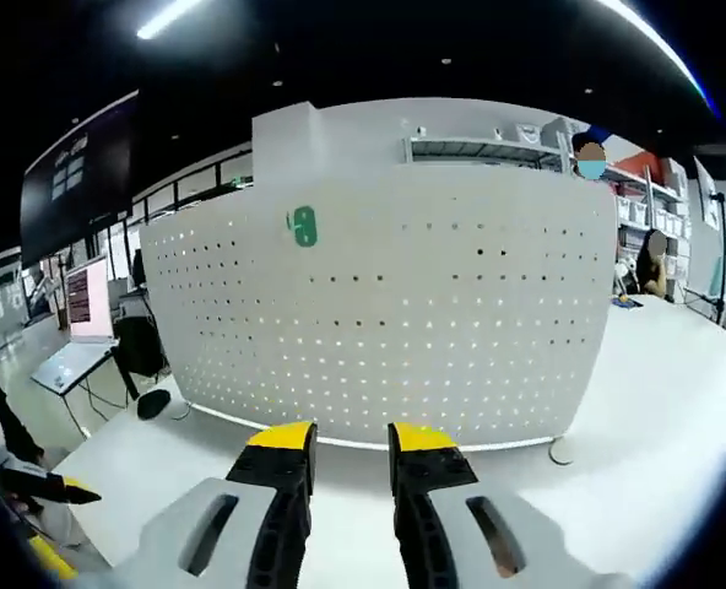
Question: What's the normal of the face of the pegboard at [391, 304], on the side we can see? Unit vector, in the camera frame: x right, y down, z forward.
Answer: [-0.20, 0.27, -0.94]

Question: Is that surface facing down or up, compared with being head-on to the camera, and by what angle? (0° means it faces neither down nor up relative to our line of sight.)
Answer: down by 18 degrees

